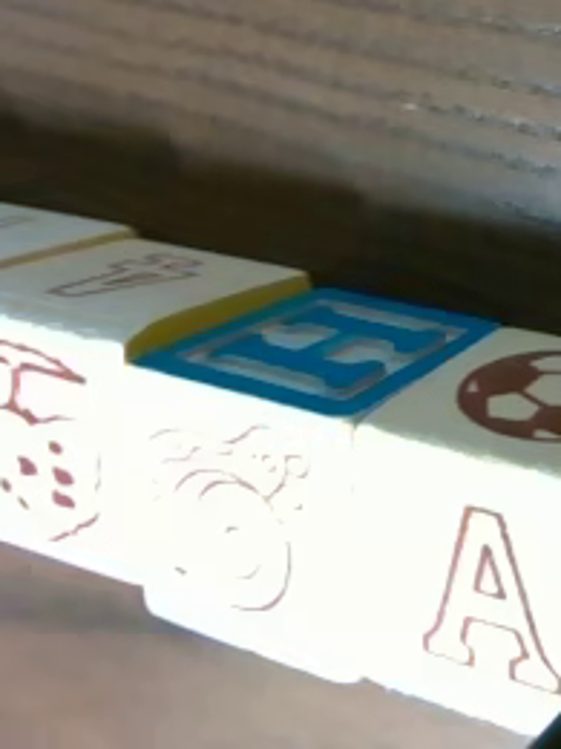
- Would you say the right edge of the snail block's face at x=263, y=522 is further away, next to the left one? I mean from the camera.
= no
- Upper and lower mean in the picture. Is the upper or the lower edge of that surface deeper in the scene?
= lower
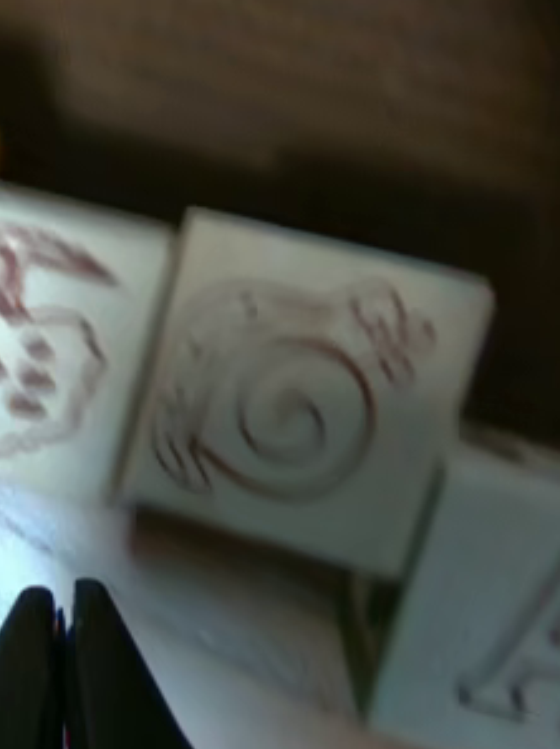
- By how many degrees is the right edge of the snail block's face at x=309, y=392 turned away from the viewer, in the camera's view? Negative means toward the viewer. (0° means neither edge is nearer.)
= 4
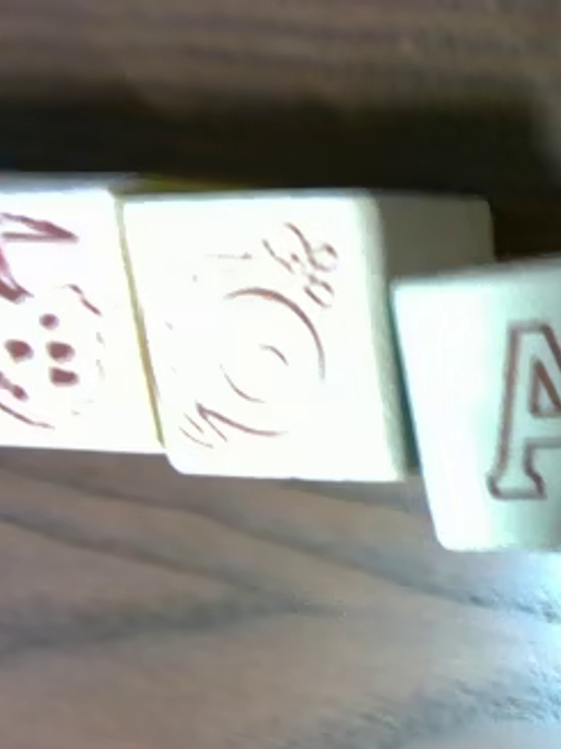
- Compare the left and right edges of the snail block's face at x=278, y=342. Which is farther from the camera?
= left
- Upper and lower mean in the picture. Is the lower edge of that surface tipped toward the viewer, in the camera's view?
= no
